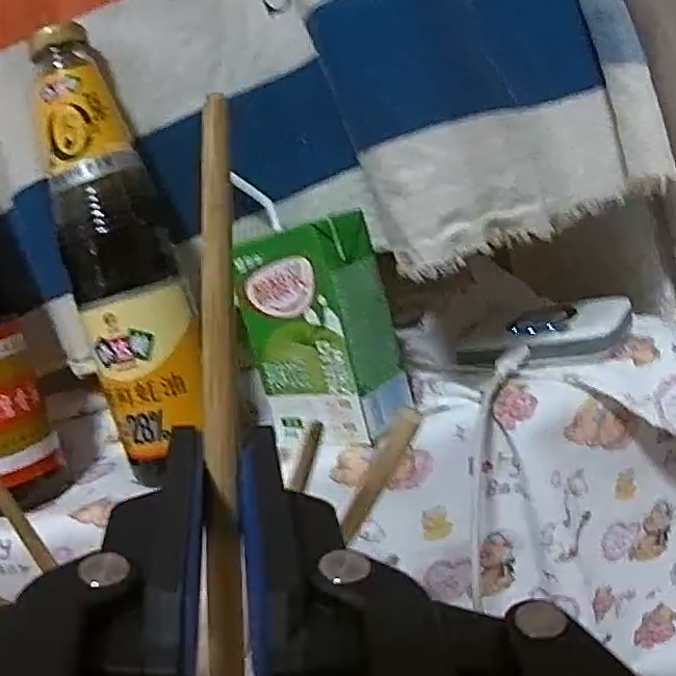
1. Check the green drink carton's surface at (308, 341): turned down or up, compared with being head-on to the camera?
Down.
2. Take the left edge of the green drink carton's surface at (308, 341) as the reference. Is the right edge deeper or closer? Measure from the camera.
Closer.
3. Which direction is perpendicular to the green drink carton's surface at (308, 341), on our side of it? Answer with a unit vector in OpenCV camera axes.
(-0.60, 0.29, -0.75)
